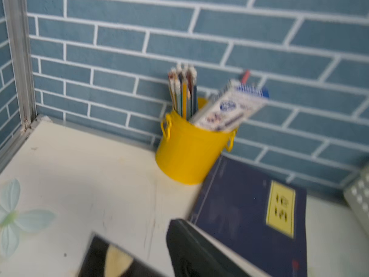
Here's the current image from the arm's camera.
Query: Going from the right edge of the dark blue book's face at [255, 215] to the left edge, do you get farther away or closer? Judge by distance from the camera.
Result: Closer.
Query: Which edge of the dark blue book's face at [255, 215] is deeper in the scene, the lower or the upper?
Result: The upper edge.
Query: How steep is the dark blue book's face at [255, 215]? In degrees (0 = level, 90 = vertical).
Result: 0°.
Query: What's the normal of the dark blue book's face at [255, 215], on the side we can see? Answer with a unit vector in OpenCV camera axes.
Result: [0.30, -0.72, -0.62]
